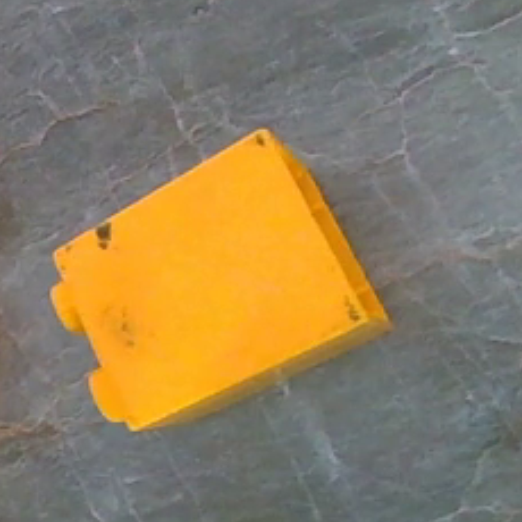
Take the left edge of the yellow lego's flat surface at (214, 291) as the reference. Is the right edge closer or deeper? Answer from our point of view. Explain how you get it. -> Normal (right, down, forward): [-0.22, -0.11, -0.97]
Result: closer
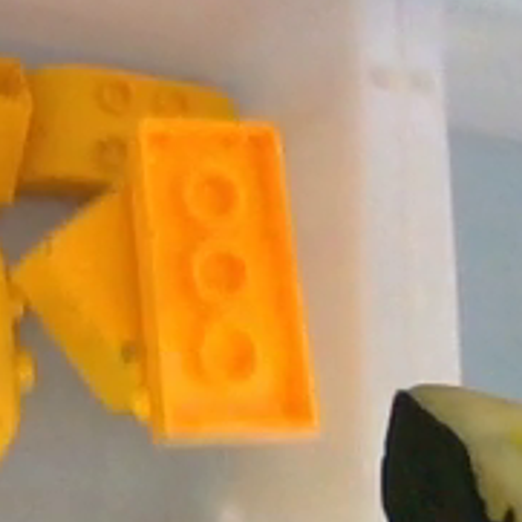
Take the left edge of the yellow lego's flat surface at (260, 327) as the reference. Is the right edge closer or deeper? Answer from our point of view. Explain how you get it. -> Normal (right, down, forward): [0.30, -0.23, -0.93]
Result: deeper
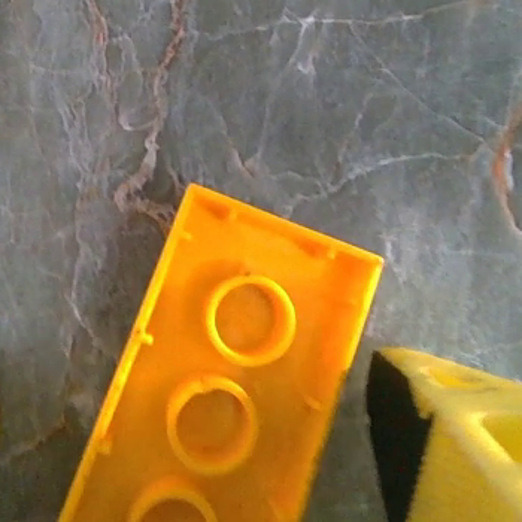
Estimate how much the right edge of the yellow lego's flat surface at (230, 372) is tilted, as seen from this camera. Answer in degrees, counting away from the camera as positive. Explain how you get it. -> Normal (right, down, forward): [0.19, -0.04, -0.98]
Result: 8
